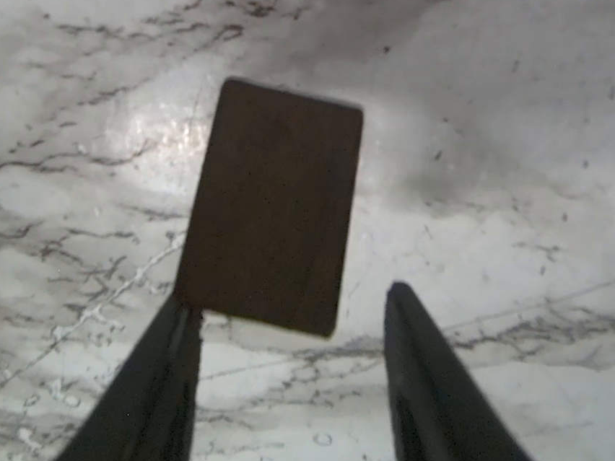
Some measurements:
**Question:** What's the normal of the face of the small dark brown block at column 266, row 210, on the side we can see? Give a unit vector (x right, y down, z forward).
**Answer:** x=0.06, y=0.03, z=-1.00

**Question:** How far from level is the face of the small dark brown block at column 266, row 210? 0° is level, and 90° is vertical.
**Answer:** 44°.

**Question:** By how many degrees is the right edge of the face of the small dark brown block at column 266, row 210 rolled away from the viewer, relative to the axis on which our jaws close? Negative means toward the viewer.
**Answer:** 2

